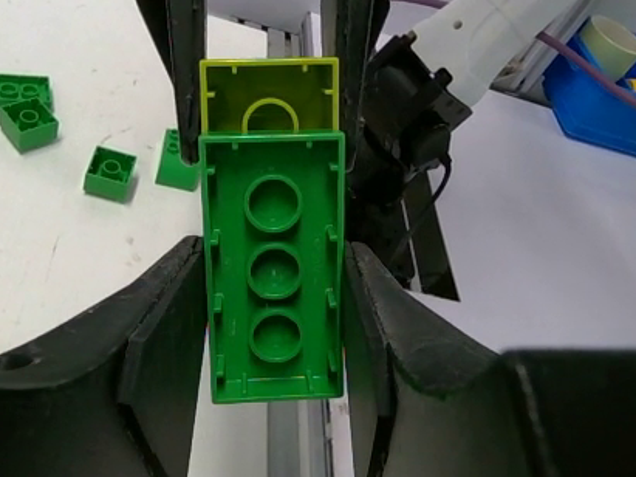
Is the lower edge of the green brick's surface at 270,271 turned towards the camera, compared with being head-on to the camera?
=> no
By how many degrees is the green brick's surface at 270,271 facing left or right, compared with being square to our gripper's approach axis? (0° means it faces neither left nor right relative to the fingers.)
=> right by 5°
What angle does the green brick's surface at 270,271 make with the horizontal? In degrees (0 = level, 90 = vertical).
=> 53°
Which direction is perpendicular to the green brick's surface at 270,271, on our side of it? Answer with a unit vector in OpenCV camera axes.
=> [0.09, 0.21, -0.97]
